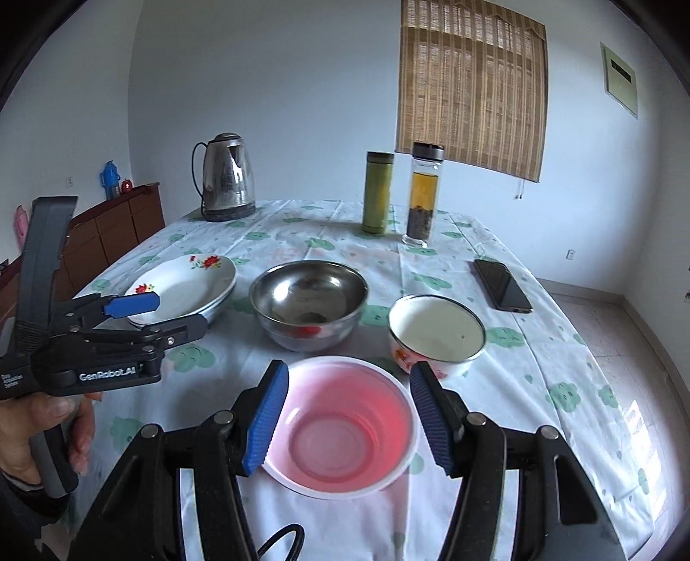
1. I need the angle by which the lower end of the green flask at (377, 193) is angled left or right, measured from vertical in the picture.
5 degrees left
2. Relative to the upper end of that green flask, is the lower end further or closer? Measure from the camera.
Further
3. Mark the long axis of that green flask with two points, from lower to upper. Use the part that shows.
(374, 234) and (380, 152)
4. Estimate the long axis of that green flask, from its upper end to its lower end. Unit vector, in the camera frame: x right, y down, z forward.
(-0.04, 0.87, 0.49)
